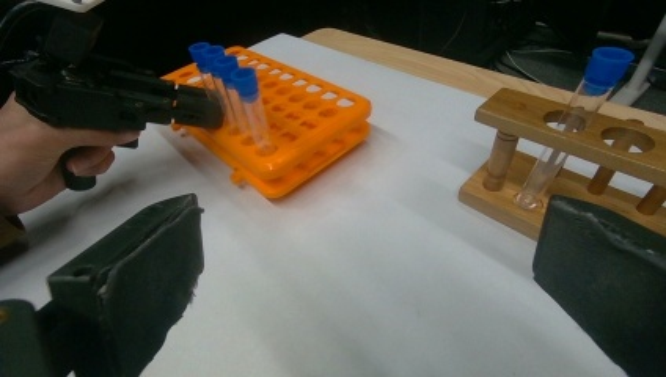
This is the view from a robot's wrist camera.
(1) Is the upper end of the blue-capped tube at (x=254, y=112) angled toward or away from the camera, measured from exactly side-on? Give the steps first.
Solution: Ends: upper (x=242, y=67); lower (x=266, y=154)
Axis, lower to upper (right, down, forward): [-0.04, -0.61, -0.79]
Result: toward
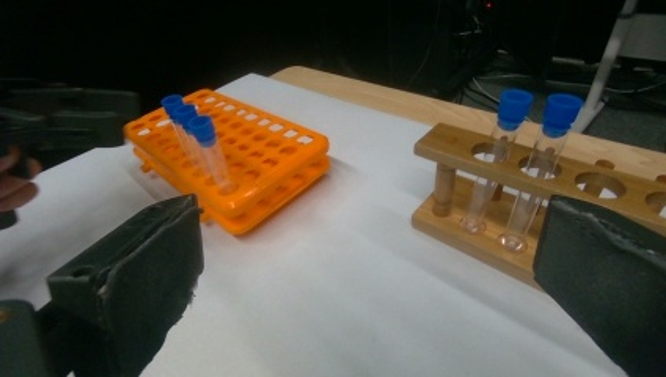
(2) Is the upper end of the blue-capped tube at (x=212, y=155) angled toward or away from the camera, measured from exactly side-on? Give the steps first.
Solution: Ends: upper (x=197, y=116); lower (x=227, y=193)
Axis, lower to upper (right, down, forward): [-0.04, -0.69, -0.72]
Result: toward
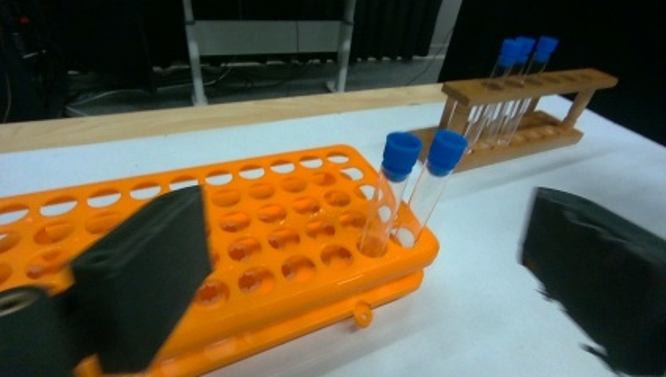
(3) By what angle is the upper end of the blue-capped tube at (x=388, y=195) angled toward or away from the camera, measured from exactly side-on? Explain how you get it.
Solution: Ends: upper (x=407, y=133); lower (x=369, y=256)
Axis, lower to upper (right, down, forward): [0.12, -0.75, -0.65]
Result: toward by 41°
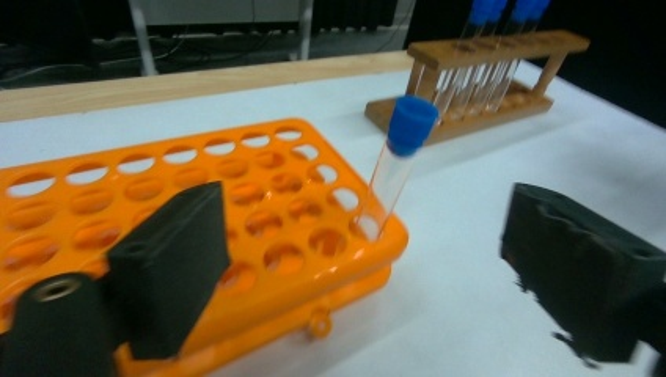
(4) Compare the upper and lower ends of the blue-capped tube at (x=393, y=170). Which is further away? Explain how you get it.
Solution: Ends: lower (x=365, y=237); upper (x=422, y=99)
Axis, upper to lower (right, down, forward): [-0.16, 0.67, 0.72]
Result: lower
